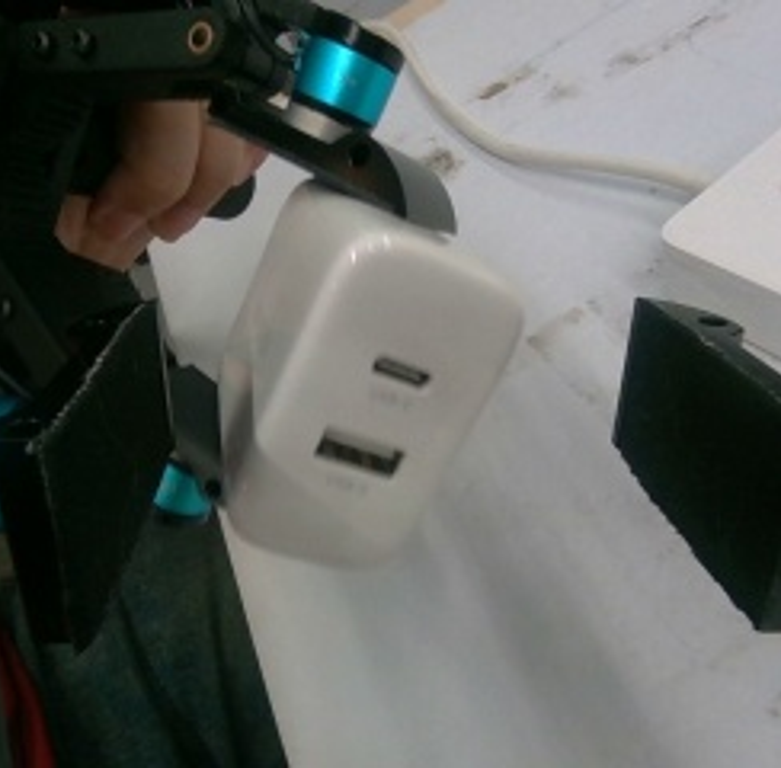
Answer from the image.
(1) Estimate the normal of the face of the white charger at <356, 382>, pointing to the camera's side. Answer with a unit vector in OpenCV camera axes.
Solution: x=0.08, y=0.42, z=-0.90
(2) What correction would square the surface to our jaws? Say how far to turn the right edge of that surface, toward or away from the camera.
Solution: turn it 1° toward the camera
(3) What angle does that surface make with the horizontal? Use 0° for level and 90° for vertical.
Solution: 69°
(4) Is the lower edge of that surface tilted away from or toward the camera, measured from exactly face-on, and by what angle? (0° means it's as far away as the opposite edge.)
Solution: 25° away
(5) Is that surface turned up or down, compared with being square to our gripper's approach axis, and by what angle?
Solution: 7° down
